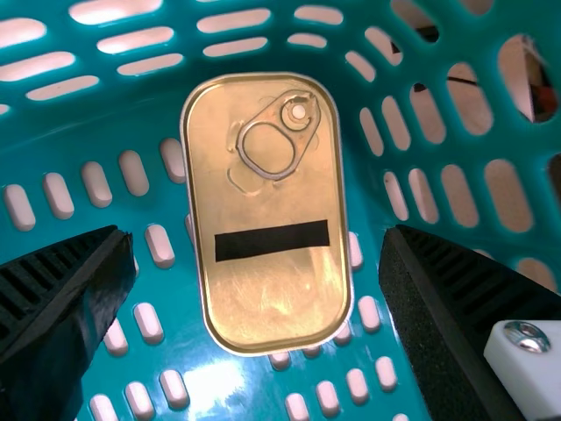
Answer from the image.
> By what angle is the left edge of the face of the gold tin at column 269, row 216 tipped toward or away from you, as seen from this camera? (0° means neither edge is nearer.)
toward by 6°
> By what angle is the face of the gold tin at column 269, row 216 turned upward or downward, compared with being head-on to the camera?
down by 6°
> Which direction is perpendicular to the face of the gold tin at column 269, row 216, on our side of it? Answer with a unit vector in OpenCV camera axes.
(0.14, 0.08, -0.99)
